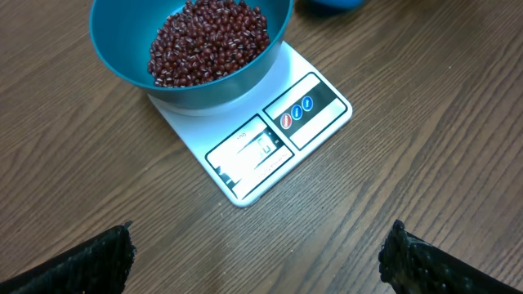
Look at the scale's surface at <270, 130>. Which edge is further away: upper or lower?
upper

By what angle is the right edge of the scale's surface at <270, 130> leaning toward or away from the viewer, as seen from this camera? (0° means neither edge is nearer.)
0 deg

